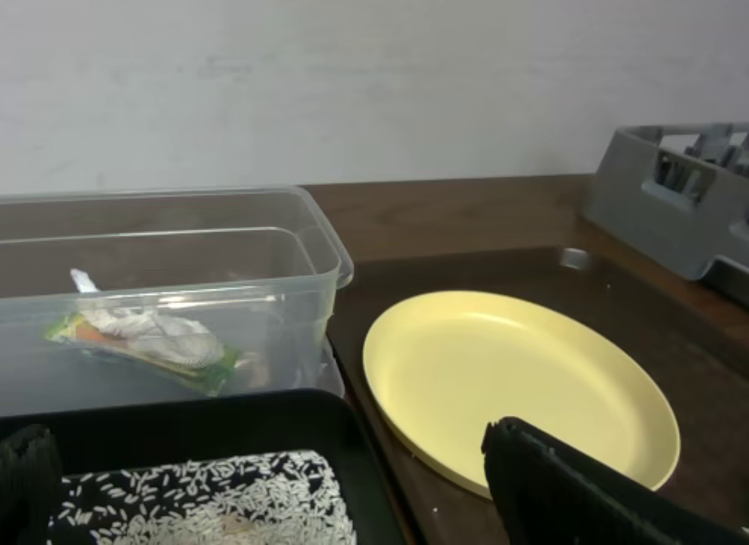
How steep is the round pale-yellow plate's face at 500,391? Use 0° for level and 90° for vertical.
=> 2 degrees.
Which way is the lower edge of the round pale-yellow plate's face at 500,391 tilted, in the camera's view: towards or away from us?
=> Towards.
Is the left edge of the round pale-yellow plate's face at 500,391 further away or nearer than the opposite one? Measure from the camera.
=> Nearer.
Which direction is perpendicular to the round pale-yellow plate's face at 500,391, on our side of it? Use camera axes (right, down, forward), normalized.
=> [0.15, -0.83, -0.54]
